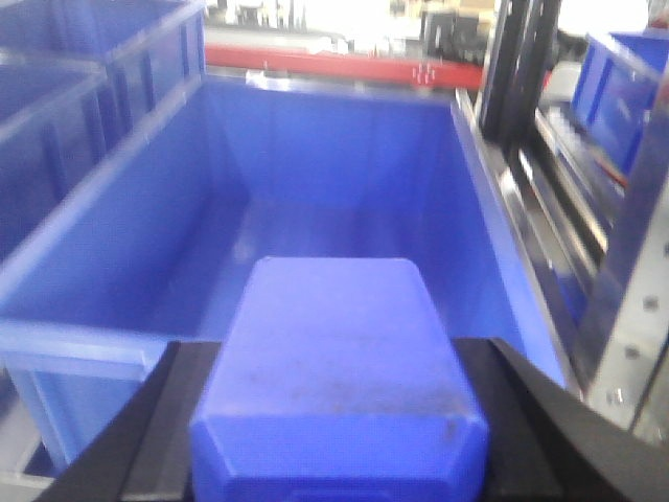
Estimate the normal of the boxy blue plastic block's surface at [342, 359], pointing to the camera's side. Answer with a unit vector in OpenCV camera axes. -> x=0.02, y=-0.93, z=-0.37
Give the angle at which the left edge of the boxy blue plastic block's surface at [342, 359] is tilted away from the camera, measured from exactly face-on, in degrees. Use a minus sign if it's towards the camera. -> -3
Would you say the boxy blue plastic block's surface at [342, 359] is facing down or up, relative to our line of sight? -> Up
